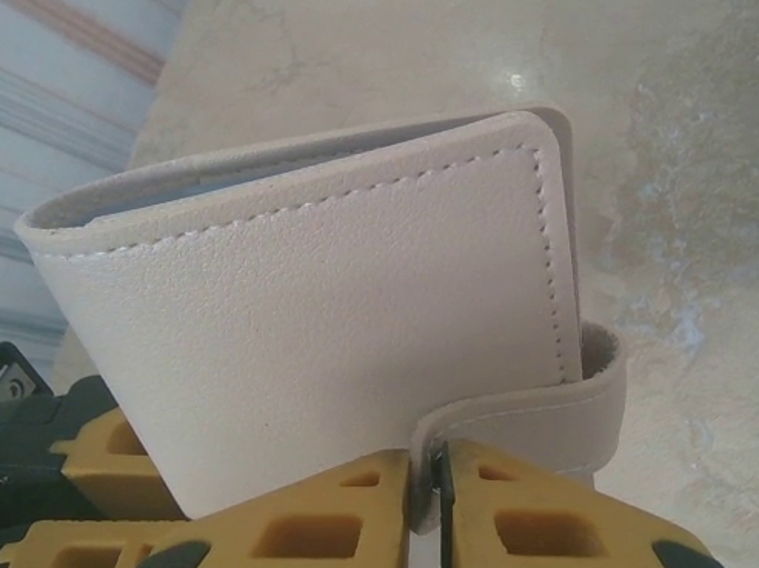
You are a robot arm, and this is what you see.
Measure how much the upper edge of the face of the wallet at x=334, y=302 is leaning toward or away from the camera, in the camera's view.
toward by 36 degrees
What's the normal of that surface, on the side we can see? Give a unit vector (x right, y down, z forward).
[-0.01, 0.56, -0.83]
